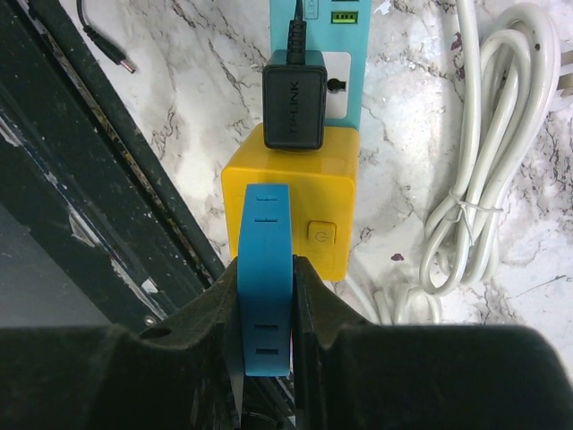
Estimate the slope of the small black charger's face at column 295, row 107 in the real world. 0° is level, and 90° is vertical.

4°

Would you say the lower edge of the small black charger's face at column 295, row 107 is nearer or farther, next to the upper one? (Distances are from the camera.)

farther

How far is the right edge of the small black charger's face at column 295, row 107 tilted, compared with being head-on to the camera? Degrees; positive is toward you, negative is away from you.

3

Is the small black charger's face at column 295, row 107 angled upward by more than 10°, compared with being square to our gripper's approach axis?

yes

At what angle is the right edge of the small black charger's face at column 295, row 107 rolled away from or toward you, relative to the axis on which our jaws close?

3° toward

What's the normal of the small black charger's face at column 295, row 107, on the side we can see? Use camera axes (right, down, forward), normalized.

[-0.07, 0.51, -0.86]

